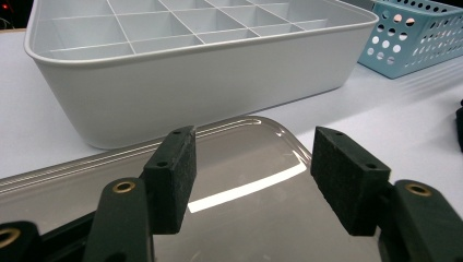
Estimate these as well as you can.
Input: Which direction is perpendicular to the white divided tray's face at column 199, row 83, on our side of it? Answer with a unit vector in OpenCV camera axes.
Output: [0.45, 0.67, -0.59]
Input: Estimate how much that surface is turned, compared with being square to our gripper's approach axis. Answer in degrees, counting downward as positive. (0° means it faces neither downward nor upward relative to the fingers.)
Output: 31
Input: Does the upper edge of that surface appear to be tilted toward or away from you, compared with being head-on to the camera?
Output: Toward me
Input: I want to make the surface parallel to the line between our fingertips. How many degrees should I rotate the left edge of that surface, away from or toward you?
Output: Turn it away from me by 27°
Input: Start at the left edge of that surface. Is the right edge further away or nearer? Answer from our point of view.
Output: Further away
